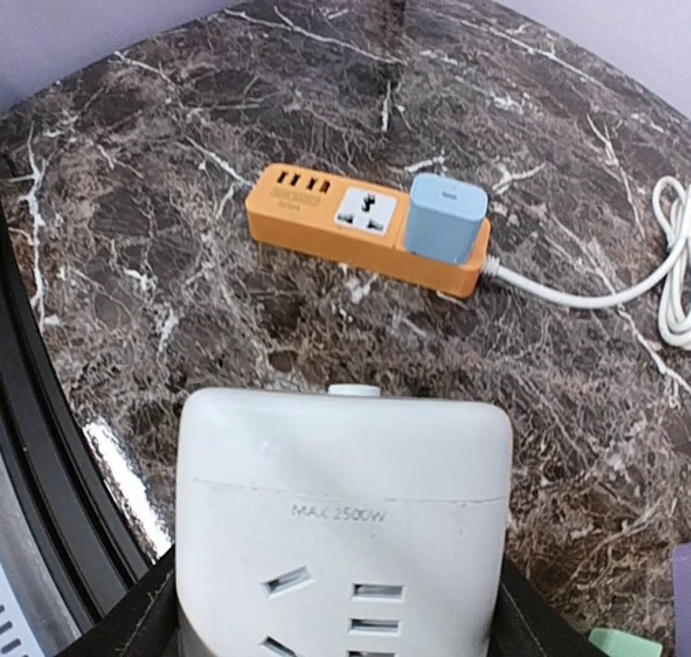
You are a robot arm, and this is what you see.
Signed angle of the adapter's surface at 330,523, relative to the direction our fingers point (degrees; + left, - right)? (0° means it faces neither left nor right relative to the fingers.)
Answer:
4
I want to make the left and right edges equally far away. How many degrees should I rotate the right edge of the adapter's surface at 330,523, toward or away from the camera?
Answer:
turn it away from the camera by 5°
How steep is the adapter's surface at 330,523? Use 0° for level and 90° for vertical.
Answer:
22°
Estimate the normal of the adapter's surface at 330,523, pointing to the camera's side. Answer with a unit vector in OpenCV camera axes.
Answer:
[-0.05, -0.13, -0.99]
